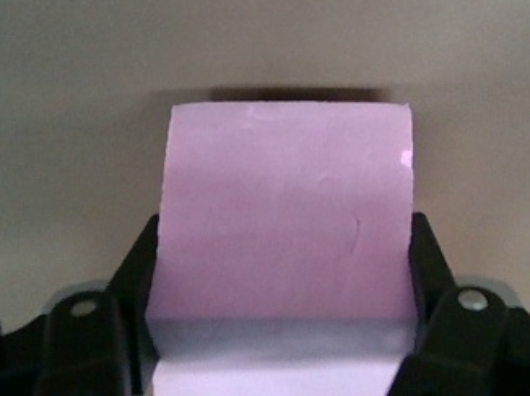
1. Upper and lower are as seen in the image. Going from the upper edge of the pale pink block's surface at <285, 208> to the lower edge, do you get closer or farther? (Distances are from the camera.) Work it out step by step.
Normal (right, down, forward): x=-0.08, y=-0.19, z=-0.98
Result: closer
